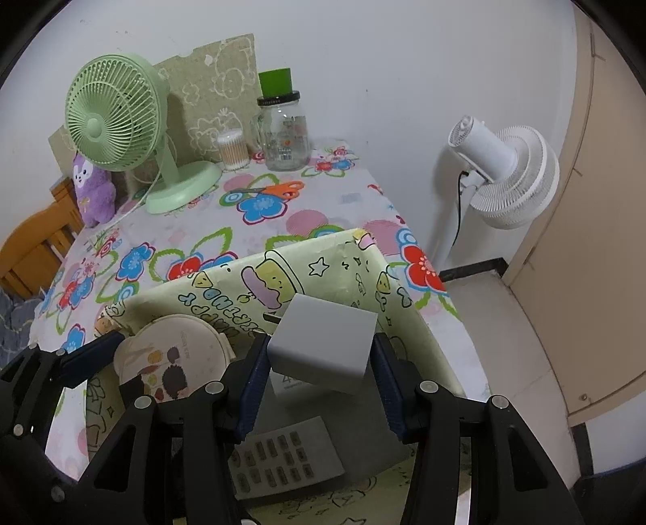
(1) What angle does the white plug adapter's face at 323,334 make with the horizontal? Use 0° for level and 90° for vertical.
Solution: 9°
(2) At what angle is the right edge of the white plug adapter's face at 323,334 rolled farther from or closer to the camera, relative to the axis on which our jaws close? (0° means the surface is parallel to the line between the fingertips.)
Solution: 1° farther from the camera
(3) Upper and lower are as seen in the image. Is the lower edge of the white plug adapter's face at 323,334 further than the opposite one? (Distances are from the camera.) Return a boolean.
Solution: false
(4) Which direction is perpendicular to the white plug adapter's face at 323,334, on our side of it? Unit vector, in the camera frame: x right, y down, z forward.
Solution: (0.02, -0.76, -0.65)
